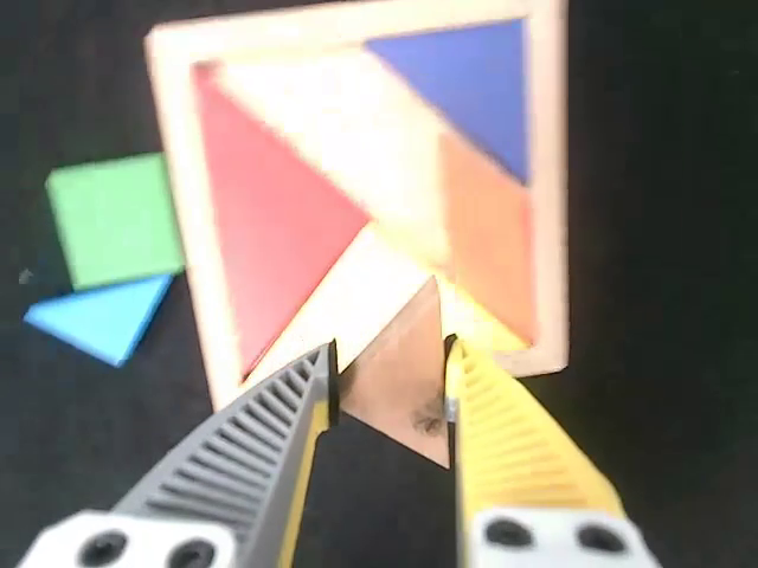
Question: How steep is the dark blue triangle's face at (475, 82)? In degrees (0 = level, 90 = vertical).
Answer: 3 deg.

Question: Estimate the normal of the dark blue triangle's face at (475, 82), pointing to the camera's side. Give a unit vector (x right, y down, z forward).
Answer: x=0.01, y=0.26, z=-0.97

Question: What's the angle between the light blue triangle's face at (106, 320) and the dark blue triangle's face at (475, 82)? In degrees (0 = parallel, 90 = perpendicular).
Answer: 4 deg.

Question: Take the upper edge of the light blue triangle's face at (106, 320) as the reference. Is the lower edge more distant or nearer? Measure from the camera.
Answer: More distant.

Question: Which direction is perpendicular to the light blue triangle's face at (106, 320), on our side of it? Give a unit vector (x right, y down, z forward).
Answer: x=0.07, y=0.22, z=-0.97

